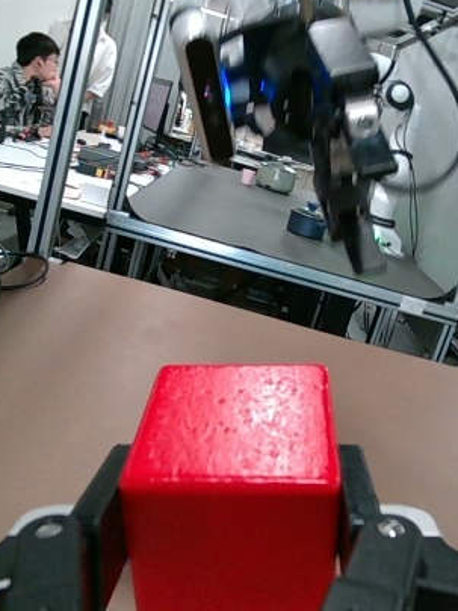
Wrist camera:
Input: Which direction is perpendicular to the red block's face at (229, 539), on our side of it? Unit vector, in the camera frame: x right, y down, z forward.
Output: (-0.09, 0.40, -0.91)
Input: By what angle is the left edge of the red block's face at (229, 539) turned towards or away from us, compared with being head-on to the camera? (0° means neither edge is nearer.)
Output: Away by 6 degrees.
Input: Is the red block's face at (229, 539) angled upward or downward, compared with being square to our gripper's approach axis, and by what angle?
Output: Down by 13 degrees.
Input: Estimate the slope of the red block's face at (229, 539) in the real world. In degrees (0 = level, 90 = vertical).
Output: 84 degrees.
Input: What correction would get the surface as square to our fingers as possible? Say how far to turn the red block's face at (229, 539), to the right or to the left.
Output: Turn it right by 1 degree.
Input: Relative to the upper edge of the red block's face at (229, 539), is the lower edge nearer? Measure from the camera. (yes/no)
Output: No.
